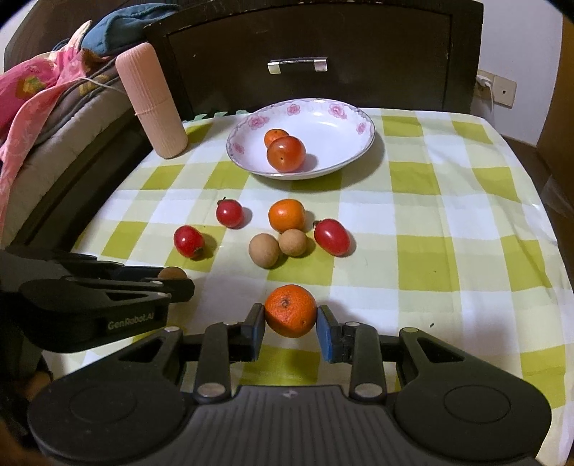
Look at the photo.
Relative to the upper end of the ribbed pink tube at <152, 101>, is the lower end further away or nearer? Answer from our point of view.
further away
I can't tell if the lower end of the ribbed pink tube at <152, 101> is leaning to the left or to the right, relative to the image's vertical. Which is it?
right
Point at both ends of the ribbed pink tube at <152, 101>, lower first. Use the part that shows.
<174, 156> and <133, 47>
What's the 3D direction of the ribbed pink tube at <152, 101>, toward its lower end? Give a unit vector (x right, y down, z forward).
x=0.09, y=0.63, z=0.77
